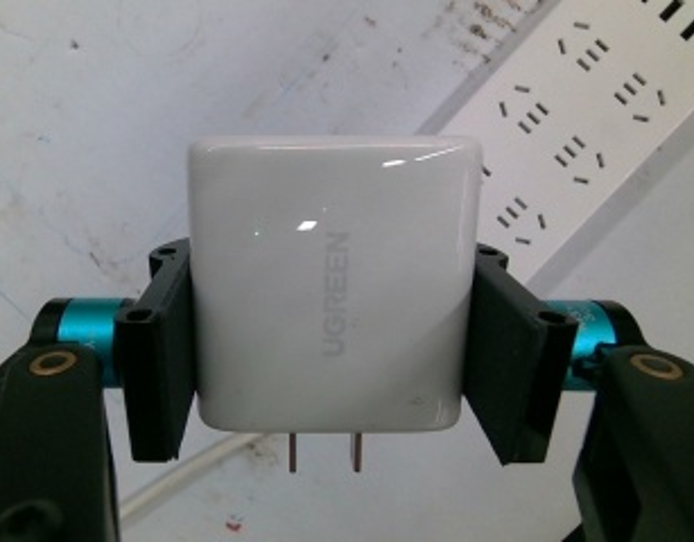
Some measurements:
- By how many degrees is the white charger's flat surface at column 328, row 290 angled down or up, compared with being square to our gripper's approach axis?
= up by 5°
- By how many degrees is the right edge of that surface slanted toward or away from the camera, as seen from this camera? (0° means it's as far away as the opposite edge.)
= away by 4°
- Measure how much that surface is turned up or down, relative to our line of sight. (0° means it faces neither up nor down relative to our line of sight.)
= down by 15°
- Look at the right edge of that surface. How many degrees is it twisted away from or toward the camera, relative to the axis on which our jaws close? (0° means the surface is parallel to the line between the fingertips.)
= toward by 1°
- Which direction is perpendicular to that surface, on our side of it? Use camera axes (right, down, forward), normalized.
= (0.11, 0.22, -0.97)
